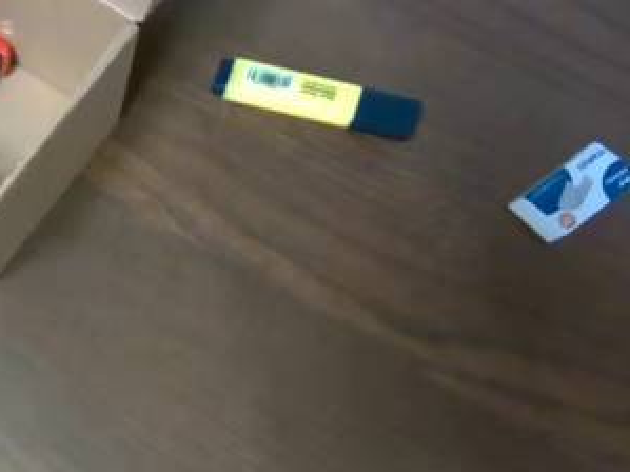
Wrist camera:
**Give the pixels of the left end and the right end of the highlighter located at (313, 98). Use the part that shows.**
(216, 75) and (418, 123)

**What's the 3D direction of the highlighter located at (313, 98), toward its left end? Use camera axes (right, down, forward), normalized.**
x=-0.93, y=-0.32, z=-0.19

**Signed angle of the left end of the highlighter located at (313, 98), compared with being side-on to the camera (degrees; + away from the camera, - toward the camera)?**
-7

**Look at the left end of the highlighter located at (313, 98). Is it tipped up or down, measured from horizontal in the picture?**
Up.

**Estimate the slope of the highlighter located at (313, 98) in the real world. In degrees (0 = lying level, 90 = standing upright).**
2 deg.

